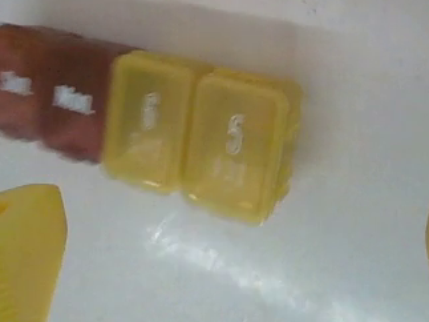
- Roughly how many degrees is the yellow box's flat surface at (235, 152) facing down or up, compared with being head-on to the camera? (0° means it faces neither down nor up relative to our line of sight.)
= Down by 13 degrees
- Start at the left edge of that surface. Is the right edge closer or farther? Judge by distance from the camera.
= Closer
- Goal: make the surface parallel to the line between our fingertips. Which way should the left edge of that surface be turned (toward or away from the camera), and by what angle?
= Turn it toward the camera by 25 degrees
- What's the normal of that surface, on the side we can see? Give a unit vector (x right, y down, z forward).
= [-0.47, 0.21, -0.86]
